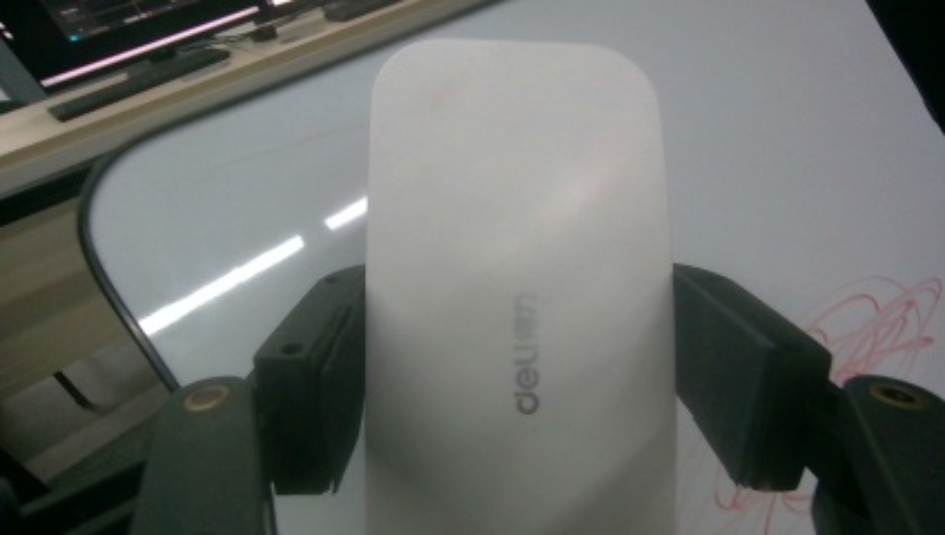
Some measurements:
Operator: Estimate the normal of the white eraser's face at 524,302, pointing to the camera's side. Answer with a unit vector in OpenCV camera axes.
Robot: [0.04, -0.17, -0.98]
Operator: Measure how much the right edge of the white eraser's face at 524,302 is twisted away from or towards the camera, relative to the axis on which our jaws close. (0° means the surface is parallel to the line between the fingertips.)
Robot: Away from the camera by 2°.
